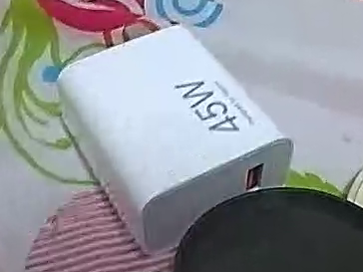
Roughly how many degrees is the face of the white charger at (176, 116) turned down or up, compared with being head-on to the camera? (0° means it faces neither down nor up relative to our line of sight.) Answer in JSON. {"direction": "up", "degrees": 43}
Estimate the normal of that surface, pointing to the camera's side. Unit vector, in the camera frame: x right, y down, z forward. [-0.04, -0.66, -0.75]
